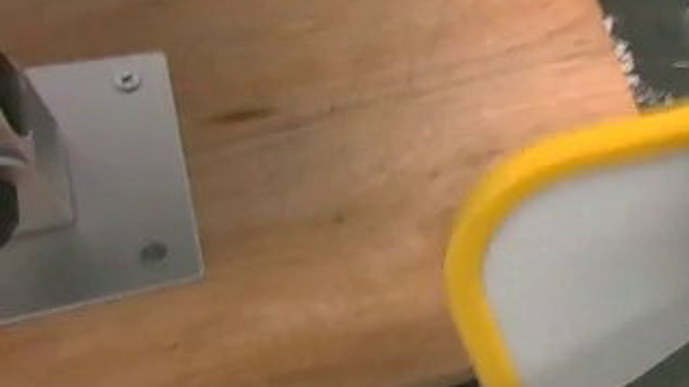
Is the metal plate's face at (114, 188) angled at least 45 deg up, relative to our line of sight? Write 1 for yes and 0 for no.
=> 0
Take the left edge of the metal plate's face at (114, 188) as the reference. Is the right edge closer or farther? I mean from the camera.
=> Closer
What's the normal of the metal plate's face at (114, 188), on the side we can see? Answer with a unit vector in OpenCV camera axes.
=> [-0.08, -0.49, -0.87]
